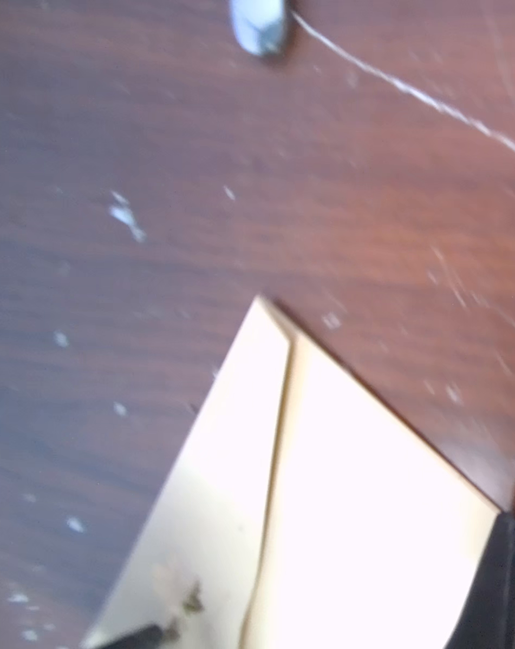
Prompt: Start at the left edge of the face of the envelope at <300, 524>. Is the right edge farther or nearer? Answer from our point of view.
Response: nearer

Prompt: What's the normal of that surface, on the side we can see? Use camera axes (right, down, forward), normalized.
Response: x=-0.71, y=0.01, z=-0.71

